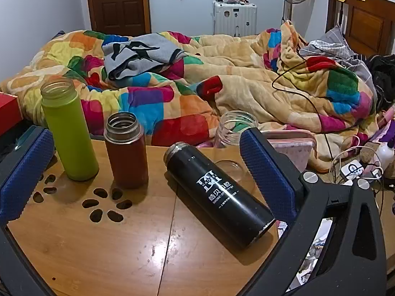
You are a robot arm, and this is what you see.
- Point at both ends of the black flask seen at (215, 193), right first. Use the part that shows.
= (263, 235) and (168, 149)
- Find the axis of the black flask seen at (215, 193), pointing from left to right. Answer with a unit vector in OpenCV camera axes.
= [0.63, 0.54, -0.55]
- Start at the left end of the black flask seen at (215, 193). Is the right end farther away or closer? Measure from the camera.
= closer
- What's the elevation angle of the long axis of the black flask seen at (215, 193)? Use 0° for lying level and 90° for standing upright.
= 1°
